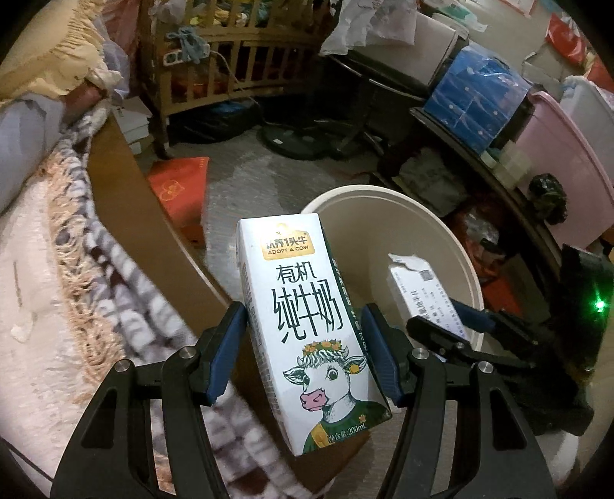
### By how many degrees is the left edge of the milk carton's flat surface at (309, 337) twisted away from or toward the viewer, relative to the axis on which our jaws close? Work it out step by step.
Normal (right, down, forward): x=0.18, y=-0.51, z=-0.84
Line between the fingertips: x=1.00, y=0.01, z=0.03
Result: toward the viewer by 9 deg

